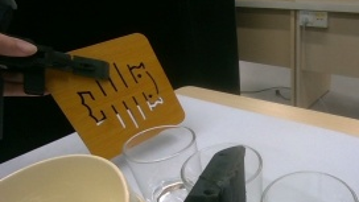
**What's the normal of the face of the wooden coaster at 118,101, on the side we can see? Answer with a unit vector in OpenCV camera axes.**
[0.40, -0.08, -0.91]

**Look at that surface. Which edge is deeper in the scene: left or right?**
Right

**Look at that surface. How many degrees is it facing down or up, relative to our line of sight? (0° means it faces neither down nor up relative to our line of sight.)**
5 degrees up

